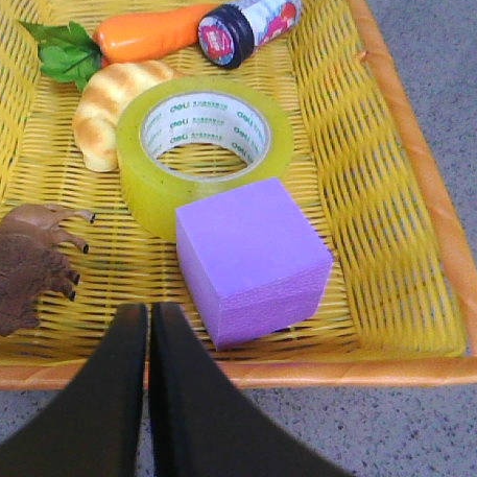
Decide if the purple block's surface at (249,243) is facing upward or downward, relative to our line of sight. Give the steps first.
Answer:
Normal (right, down, forward): [0.06, -0.59, -0.80]
Result: up
